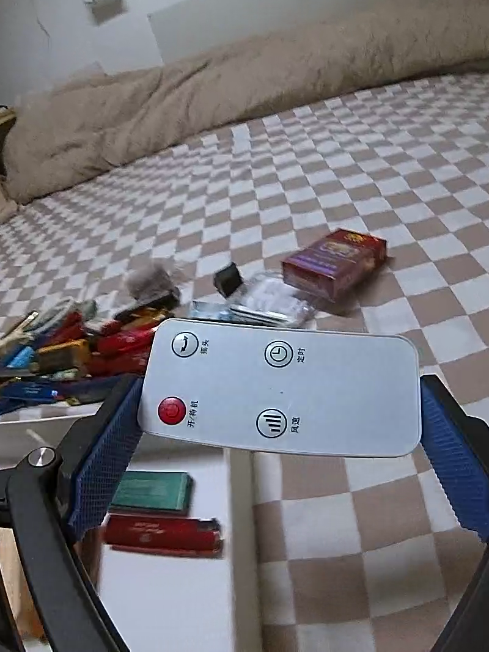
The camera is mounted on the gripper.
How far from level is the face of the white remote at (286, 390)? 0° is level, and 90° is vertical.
29 deg
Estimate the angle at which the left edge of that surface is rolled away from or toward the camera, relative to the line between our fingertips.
0 deg
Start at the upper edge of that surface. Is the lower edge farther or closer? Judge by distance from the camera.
closer
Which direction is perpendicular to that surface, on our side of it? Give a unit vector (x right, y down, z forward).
(-0.08, -0.34, -0.94)
